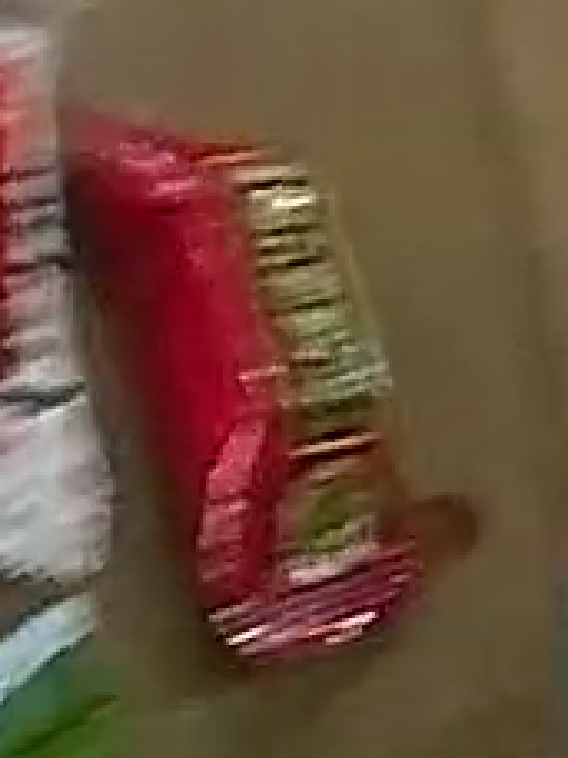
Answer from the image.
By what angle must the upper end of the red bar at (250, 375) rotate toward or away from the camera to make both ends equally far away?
Turn it toward the camera by 9 degrees.
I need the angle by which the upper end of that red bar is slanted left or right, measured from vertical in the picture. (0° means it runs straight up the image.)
Left by 17 degrees.
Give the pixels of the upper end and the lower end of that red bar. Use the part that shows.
(165, 93) and (334, 657)
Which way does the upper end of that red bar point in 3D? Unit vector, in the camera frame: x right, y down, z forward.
(-0.29, -0.95, 0.15)
